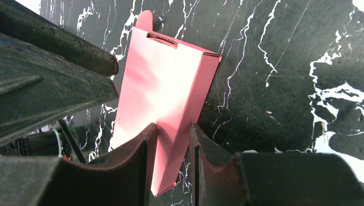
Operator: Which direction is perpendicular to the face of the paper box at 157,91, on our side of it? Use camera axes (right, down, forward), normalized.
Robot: x=-0.61, y=0.09, z=-0.79
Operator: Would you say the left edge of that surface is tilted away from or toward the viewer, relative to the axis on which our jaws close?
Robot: away
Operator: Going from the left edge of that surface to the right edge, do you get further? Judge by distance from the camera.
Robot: no
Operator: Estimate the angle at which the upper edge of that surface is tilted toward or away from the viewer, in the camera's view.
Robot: toward by 3 degrees
